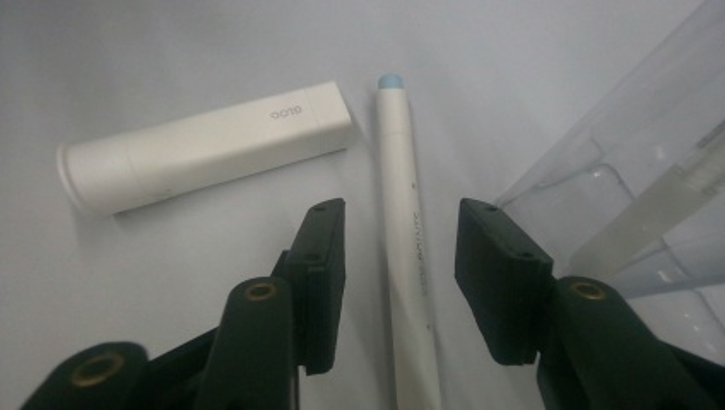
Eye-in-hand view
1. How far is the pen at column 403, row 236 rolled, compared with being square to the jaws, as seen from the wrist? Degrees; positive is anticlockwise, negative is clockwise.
3
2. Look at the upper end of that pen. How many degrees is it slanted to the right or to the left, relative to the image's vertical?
5° to the left
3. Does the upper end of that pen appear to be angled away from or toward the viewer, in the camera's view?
away from the viewer
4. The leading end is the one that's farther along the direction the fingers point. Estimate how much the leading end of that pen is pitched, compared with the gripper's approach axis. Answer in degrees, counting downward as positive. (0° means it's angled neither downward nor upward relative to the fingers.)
-51
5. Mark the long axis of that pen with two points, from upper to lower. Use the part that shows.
column 389, row 75 and column 418, row 409
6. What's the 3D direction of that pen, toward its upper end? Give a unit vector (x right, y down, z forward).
[-0.04, -0.93, 0.35]
